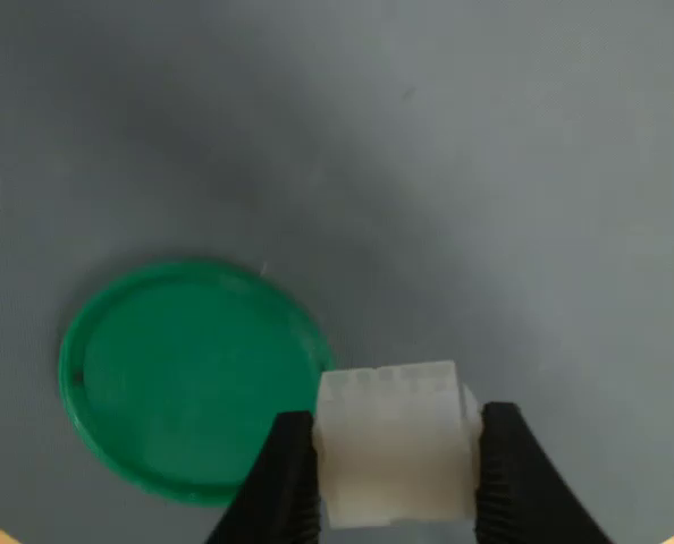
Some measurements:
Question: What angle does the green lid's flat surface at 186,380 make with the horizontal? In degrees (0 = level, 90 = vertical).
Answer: 1°

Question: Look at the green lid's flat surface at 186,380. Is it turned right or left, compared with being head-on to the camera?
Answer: left

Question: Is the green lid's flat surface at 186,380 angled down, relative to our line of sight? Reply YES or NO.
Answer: YES

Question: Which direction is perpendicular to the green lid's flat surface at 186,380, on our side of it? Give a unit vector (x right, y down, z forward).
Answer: (-0.08, 0.38, -0.92)

